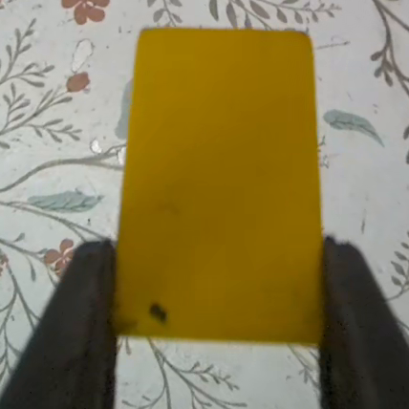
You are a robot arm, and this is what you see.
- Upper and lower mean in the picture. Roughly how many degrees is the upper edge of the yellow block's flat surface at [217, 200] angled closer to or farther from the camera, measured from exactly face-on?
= Farther by 4 degrees.
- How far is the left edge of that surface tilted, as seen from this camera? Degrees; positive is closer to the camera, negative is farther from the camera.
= -1
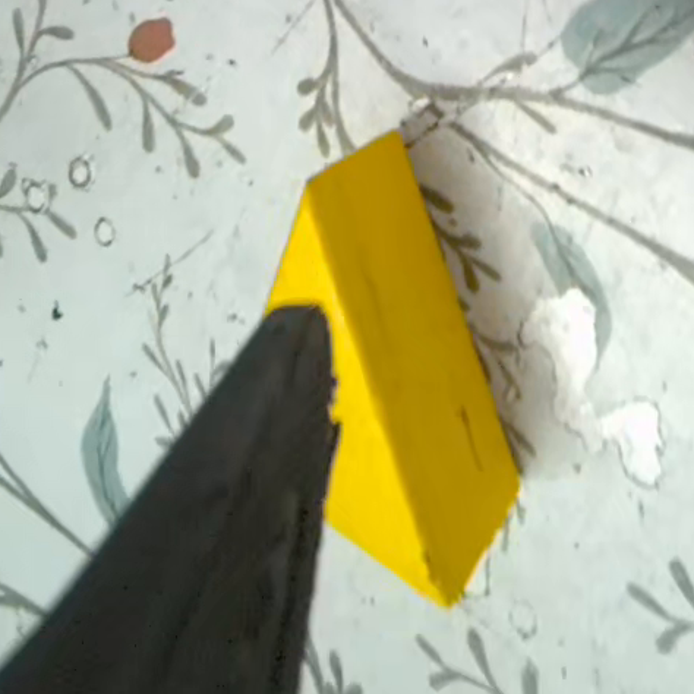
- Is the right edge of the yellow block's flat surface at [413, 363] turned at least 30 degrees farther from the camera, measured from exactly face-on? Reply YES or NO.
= YES
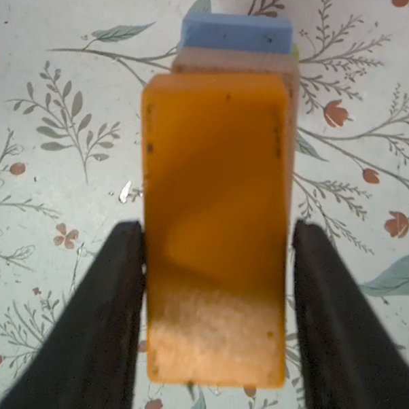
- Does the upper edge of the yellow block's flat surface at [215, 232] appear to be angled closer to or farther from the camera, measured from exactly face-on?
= Closer.
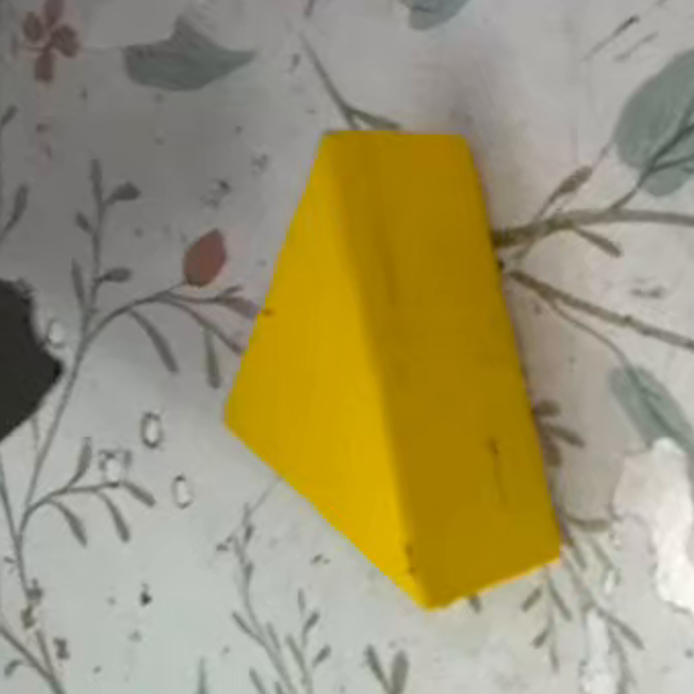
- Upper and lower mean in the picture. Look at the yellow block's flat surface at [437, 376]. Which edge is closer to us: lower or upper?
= Lower.
